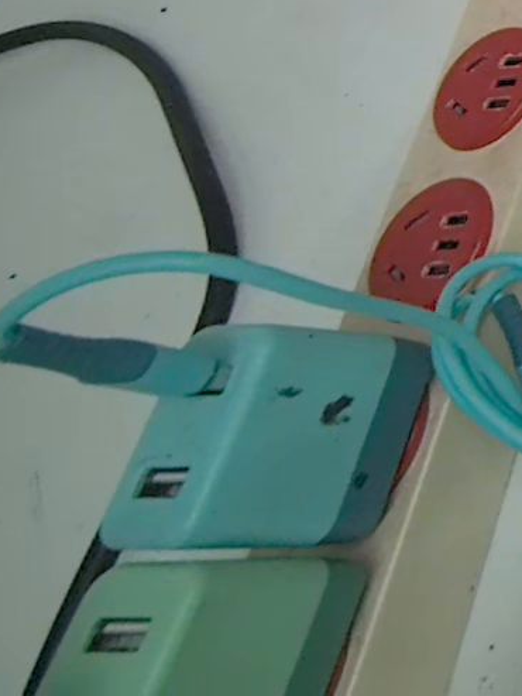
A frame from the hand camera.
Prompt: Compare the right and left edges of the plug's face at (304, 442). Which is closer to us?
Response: Left.

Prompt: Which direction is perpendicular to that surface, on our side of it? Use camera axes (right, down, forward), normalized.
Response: x=0.59, y=0.00, z=-0.81

